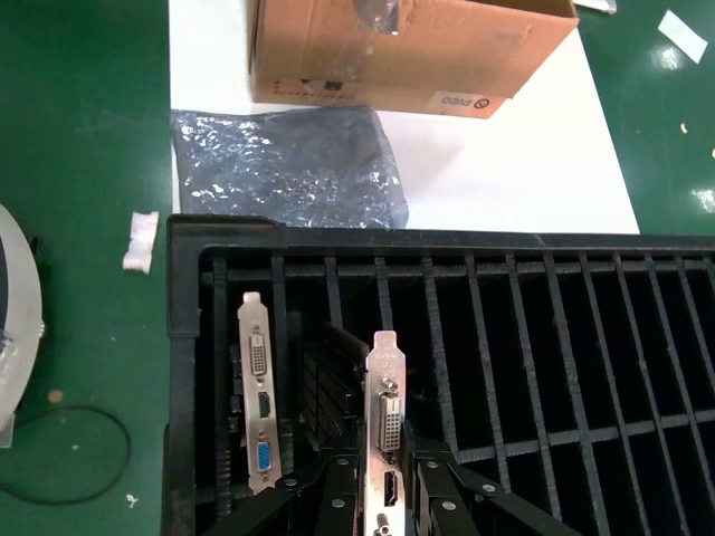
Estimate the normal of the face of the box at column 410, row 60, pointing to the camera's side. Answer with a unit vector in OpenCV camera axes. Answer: x=0.10, y=0.97, z=-0.24
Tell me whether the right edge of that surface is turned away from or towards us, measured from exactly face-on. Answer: Away from us
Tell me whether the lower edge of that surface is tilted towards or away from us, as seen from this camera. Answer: Away from us
